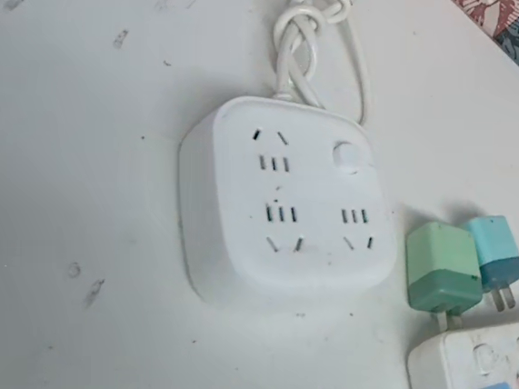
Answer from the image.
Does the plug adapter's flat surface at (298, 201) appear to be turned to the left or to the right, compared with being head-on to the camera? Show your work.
Normal (right, down, forward): [0.53, -0.40, -0.75]
Result: right
